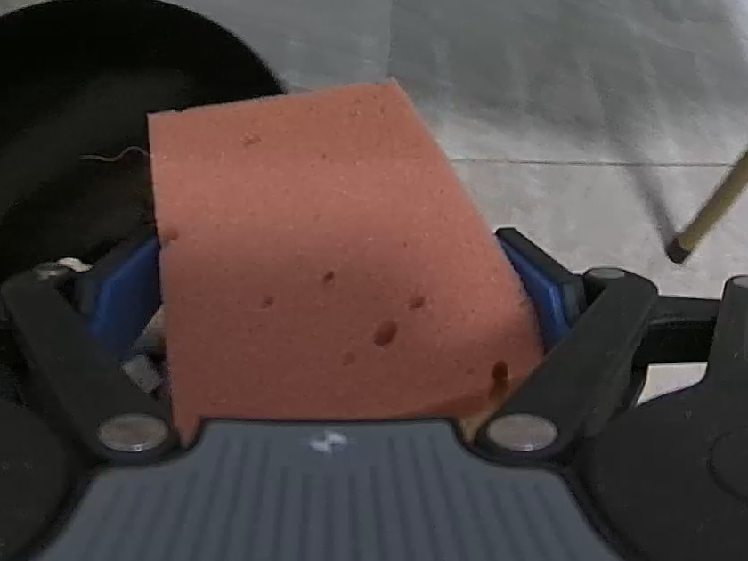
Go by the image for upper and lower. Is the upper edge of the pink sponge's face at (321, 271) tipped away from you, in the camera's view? Yes.
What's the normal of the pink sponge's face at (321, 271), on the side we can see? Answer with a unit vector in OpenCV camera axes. (0.04, -0.62, -0.79)
